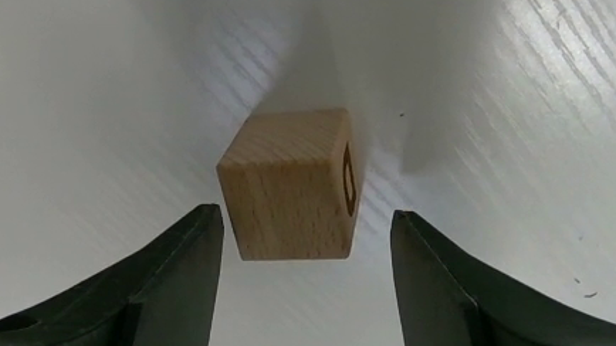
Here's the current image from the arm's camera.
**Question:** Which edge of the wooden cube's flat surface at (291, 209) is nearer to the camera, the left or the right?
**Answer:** Right

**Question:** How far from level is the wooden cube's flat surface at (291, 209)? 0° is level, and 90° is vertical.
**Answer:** 3 degrees

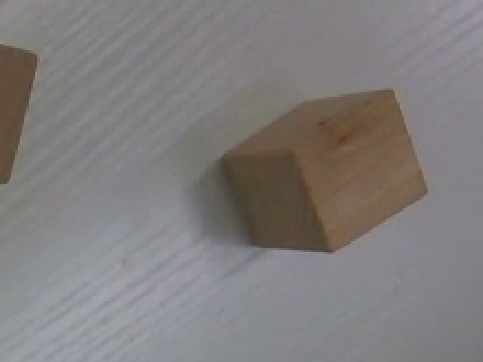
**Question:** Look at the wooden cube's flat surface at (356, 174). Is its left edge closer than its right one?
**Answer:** Yes

